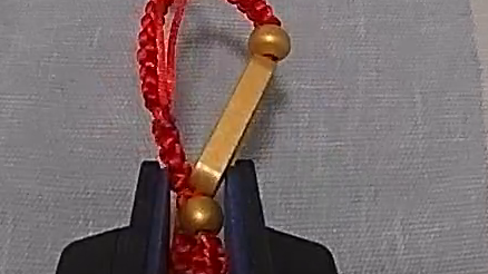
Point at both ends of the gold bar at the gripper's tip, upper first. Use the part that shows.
265,55 and 199,192
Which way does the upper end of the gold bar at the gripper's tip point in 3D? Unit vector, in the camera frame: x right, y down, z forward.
x=0.35, y=-0.75, z=0.56
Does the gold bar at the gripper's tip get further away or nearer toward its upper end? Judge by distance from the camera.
Further away
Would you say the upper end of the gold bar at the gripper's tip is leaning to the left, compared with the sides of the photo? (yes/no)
No
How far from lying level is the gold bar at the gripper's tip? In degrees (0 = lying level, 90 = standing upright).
10 degrees
